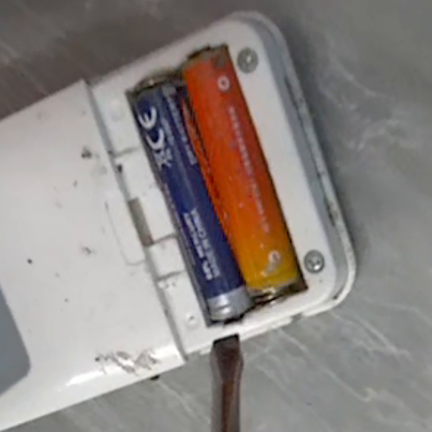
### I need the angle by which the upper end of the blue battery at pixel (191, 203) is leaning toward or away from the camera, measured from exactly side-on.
away by 2°

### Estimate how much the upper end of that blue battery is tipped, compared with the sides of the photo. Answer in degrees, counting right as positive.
-19

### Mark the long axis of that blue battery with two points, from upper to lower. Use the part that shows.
(148, 81) and (232, 320)

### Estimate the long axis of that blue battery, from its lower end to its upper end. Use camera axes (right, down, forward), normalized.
x=-0.35, y=-0.94, z=0.02

